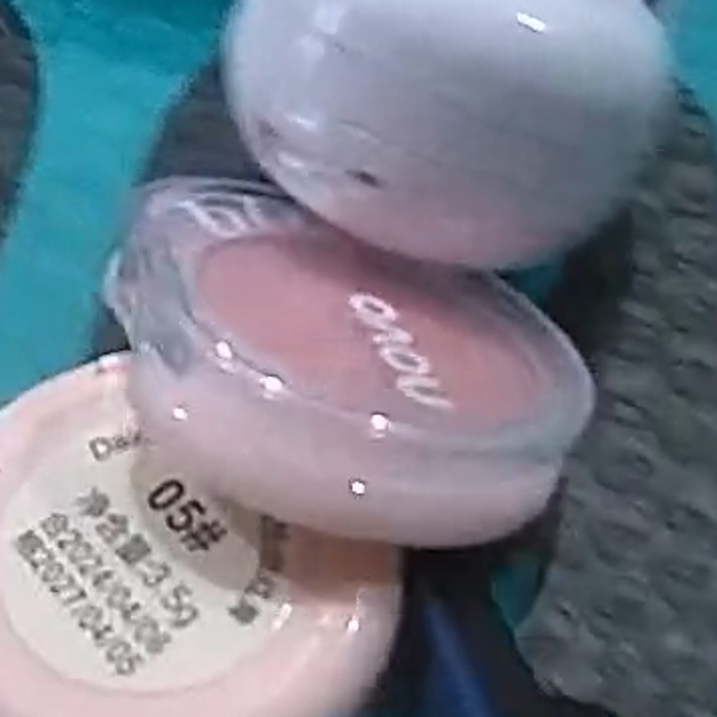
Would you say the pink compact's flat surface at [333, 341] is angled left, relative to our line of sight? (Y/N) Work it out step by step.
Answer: Normal (right, down, forward): [0.32, -0.71, -0.63]
Result: N
